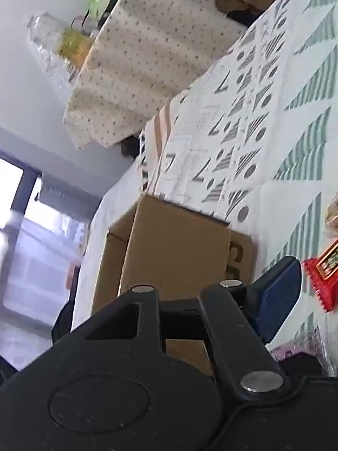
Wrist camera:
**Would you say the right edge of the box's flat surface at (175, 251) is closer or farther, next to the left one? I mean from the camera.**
Farther.

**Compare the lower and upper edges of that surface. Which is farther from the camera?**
The upper edge.

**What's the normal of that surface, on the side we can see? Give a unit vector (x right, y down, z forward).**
x=0.24, y=-0.21, z=-0.95

